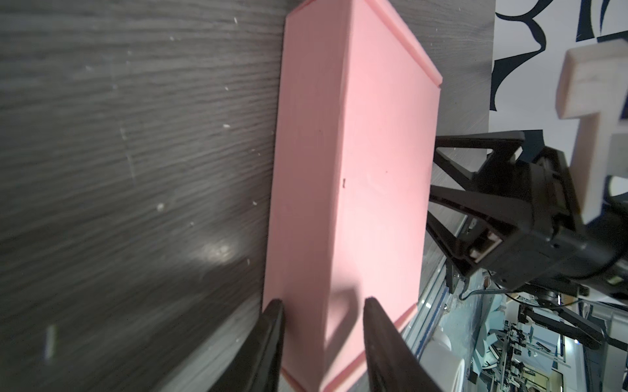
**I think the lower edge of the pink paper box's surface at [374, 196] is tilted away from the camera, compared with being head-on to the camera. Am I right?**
Yes

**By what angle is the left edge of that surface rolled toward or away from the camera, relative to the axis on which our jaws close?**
Toward by 45°

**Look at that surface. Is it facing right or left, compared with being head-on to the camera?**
Right

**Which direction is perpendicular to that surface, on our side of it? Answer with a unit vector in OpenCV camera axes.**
x=0.69, y=0.10, z=-0.72

